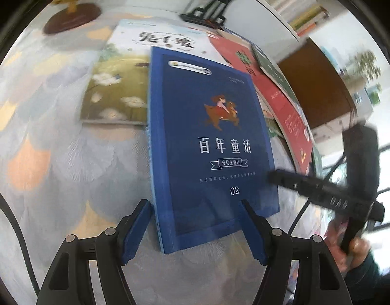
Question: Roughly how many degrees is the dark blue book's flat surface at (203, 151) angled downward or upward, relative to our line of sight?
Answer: 18 degrees up

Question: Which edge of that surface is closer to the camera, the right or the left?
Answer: left

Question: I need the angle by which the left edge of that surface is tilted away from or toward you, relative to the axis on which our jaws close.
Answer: 25 degrees toward

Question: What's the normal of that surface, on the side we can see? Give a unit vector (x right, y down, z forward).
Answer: x=0.45, y=-0.26, z=-0.86

